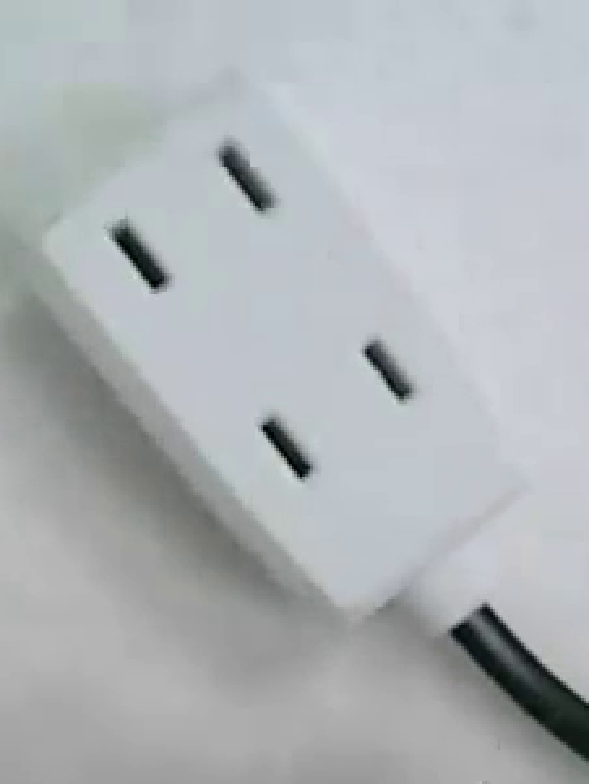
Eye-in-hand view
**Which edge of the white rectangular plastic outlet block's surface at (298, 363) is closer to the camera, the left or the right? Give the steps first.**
Normal (right, down, forward): [0.18, -0.26, -0.95]
Result: left

